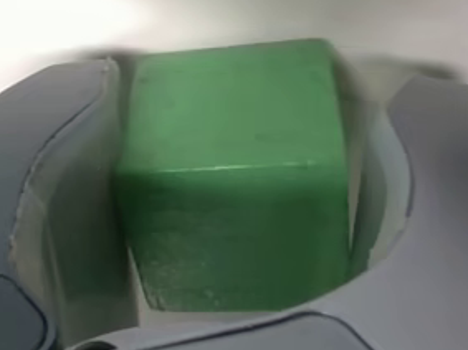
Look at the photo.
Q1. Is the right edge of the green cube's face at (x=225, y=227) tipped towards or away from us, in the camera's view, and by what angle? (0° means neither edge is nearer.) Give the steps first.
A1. Normal (right, down, forward): x=-0.03, y=0.61, z=-0.79
Result: towards by 3 degrees

